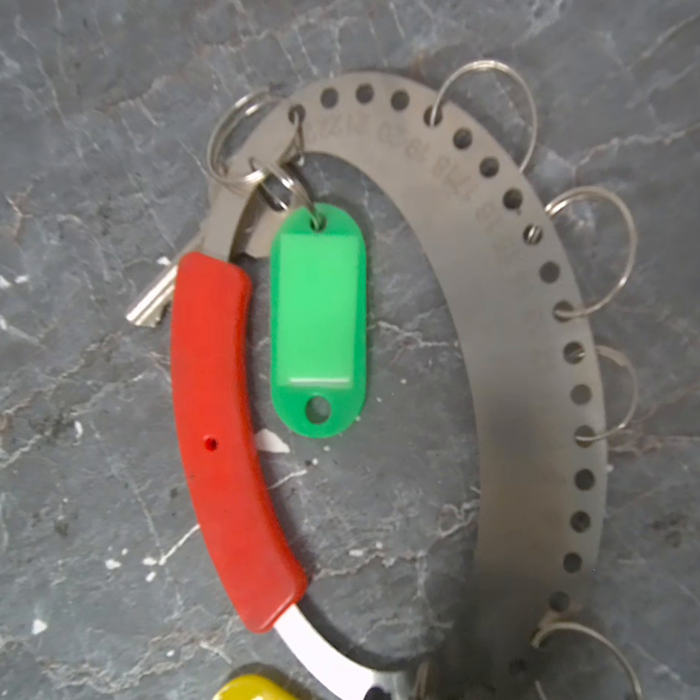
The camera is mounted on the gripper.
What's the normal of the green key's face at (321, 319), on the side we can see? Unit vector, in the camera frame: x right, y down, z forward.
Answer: [-0.21, -0.13, -0.97]
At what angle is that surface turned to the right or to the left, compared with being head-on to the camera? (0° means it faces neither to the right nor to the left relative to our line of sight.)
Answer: 15° to the left
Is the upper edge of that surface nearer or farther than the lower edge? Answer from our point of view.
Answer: farther
